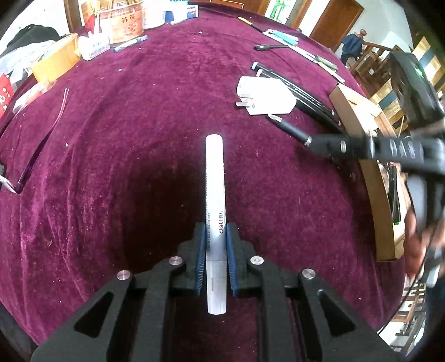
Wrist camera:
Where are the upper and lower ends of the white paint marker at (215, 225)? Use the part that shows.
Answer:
(214, 134) and (216, 314)
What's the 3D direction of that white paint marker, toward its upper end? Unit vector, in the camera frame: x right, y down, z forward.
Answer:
(-0.03, -0.92, 0.39)
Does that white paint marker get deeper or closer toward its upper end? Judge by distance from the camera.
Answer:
Deeper
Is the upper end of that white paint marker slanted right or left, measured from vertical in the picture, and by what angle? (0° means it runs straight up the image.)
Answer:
1° left
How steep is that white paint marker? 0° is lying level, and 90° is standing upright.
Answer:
2°
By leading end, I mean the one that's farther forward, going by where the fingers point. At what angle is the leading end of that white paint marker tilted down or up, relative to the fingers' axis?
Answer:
53° up
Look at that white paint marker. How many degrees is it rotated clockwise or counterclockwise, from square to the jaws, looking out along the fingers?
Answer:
1° counterclockwise
